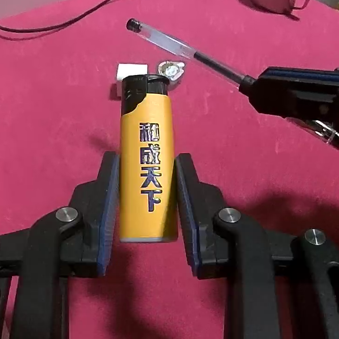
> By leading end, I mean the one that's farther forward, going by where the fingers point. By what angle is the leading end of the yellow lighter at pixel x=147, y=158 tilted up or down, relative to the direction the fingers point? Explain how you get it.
Ends: upper x=144, y=74; lower x=150, y=241
Axis, lower to upper (right, down, forward): (-0.06, -0.96, 0.28)
Fingers: (-0.09, -0.50, 0.86)
Result: Up by 43°.
